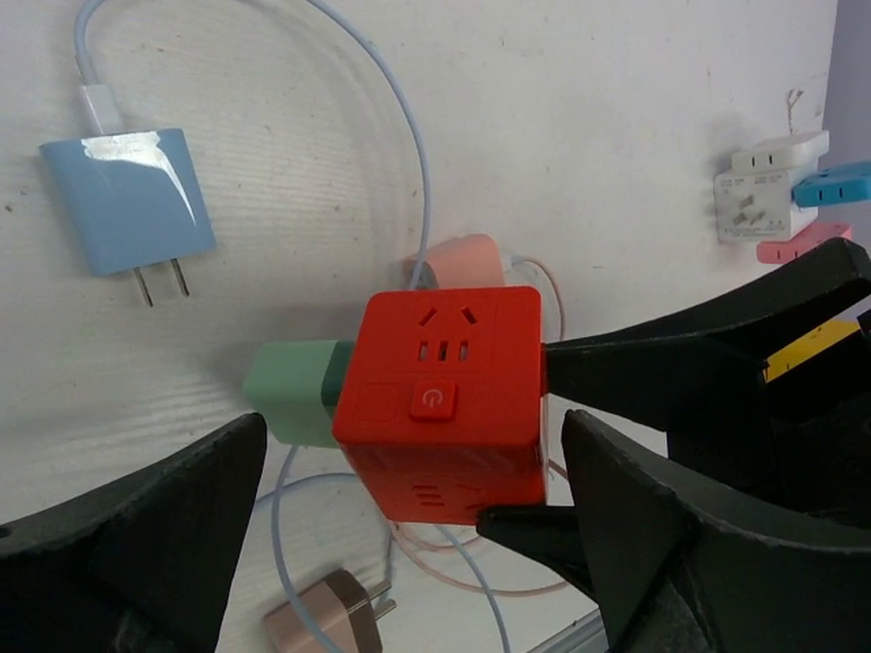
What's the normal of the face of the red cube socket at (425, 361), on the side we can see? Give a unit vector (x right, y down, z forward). (-0.20, -0.64, -0.74)
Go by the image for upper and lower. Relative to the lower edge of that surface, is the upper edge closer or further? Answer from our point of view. Further.
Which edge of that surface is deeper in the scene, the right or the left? The left edge.
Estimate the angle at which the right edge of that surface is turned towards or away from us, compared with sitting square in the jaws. 11° towards us.
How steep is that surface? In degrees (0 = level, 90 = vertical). 67°.
